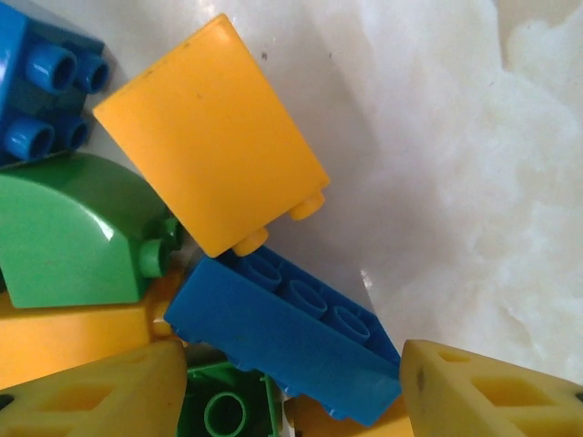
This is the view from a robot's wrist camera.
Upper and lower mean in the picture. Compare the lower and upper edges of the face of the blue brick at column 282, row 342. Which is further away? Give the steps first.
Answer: Normal (right, down, forward): (0.11, 0.21, -0.97)
Result: the lower edge
